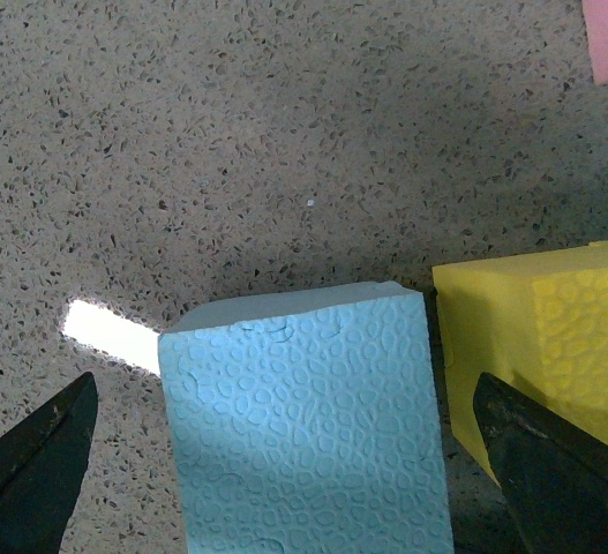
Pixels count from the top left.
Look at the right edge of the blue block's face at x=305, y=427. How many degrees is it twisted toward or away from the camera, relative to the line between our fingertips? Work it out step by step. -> Normal (right, down, forward): (0.04, 0.04, -1.00)
Line between the fingertips: (0.99, 0.02, 0.14)
Result: 6 deg toward
